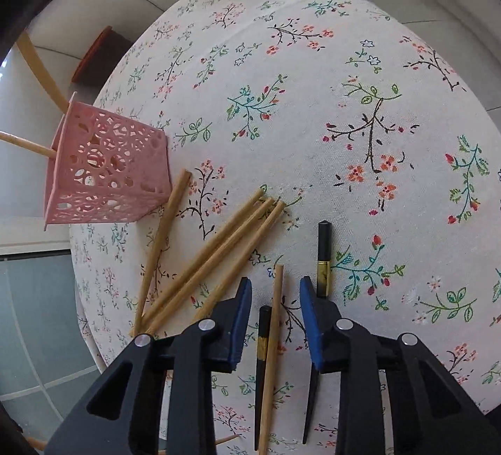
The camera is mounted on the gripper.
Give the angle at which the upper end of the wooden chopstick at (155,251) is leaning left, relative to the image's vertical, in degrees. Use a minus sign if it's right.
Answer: -18
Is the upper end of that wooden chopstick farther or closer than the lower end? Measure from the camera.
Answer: Closer
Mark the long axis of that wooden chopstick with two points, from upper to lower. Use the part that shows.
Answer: (188,170) and (134,336)
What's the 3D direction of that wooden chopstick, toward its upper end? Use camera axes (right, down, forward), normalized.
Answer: [0.46, -0.87, -0.20]
